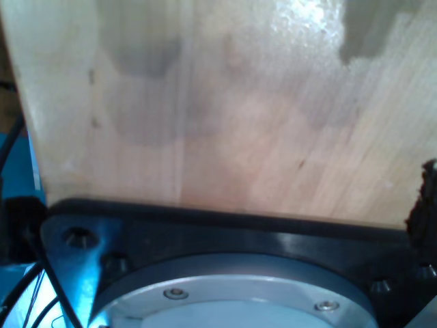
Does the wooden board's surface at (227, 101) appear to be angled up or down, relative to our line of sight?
down
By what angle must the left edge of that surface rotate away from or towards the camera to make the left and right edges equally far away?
0°
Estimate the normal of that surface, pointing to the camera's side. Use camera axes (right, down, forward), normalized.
(-0.01, 0.69, -0.72)
